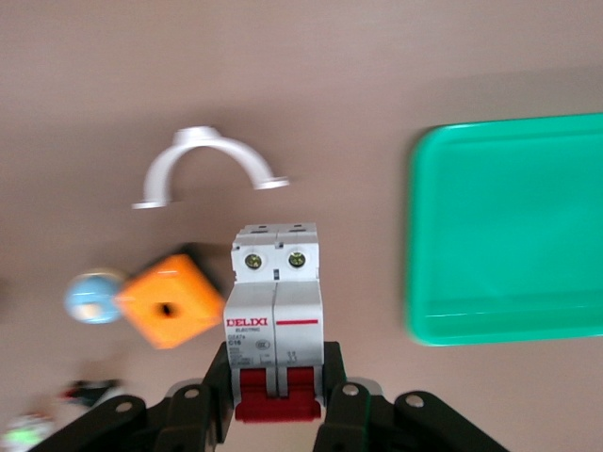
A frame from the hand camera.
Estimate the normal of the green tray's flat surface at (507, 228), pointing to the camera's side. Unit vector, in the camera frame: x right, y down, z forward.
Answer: (0.01, 0.38, -0.93)
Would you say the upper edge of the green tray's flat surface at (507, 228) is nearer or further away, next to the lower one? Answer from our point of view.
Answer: nearer
